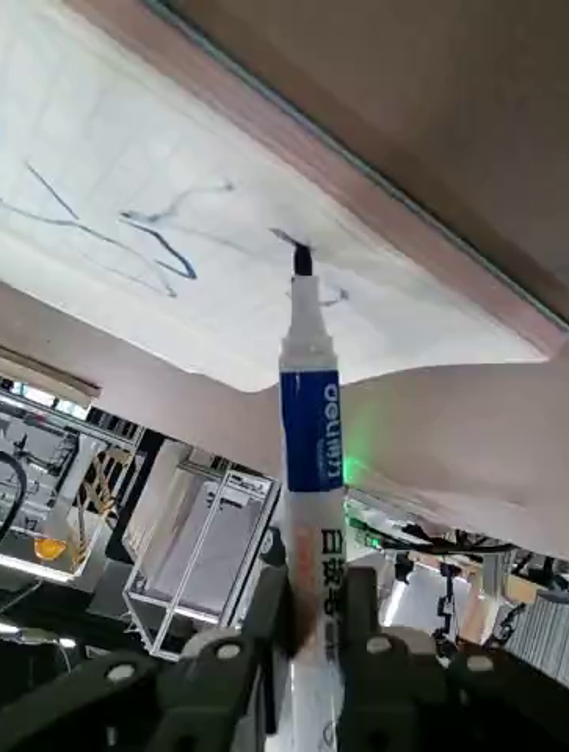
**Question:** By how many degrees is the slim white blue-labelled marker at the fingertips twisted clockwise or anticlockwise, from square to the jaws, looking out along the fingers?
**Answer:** 1° anticlockwise

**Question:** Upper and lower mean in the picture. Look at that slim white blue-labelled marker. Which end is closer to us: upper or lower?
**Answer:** the upper end

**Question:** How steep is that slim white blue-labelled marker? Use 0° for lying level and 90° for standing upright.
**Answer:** 59°

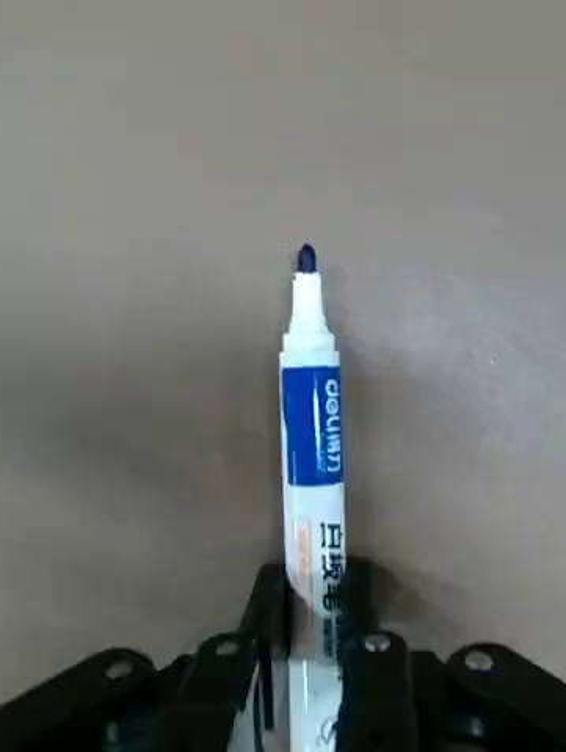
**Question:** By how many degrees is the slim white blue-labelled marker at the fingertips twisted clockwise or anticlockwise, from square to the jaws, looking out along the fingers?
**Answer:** 1° anticlockwise

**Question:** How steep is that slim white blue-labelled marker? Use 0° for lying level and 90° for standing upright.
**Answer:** 1°

